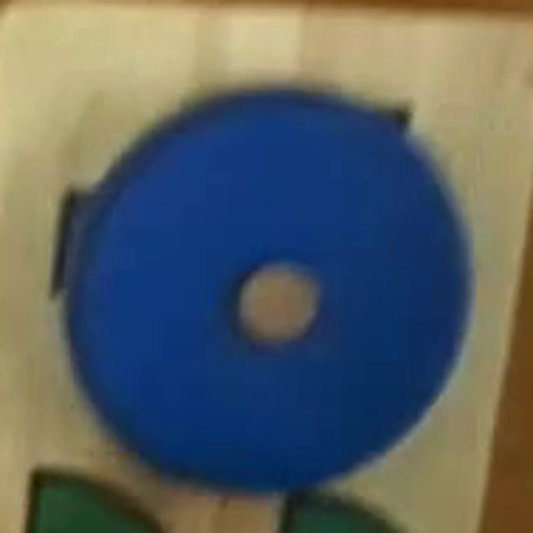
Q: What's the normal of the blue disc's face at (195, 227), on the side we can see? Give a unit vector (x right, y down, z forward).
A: x=0.19, y=0.17, z=-0.97
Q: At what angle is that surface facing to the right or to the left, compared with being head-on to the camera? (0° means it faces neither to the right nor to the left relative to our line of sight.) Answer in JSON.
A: {"direction": "right", "degrees": 10}
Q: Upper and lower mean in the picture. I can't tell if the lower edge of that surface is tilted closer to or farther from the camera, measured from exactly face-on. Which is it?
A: farther
